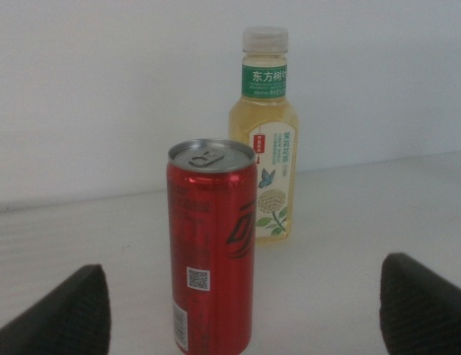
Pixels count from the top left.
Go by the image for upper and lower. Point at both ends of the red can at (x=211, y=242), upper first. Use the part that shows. (x=207, y=139) and (x=216, y=354)
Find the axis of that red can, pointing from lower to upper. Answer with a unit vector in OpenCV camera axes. [-0.02, -0.90, -0.44]
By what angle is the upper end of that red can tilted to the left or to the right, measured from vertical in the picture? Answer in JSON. {"direction": "left", "degrees": 2}
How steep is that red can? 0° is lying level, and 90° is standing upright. 87 degrees
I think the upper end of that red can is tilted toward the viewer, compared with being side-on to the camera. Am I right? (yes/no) Yes
